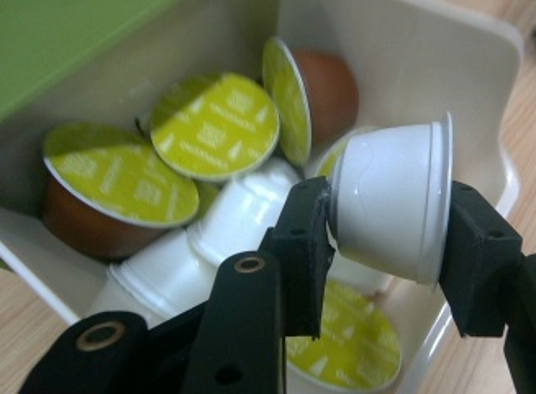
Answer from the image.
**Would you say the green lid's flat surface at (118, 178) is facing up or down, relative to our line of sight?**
up

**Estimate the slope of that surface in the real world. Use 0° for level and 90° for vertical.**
52°

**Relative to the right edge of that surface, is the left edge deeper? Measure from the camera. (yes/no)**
no

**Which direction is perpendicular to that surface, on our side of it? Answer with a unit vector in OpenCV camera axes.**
[0.52, -0.67, -0.53]

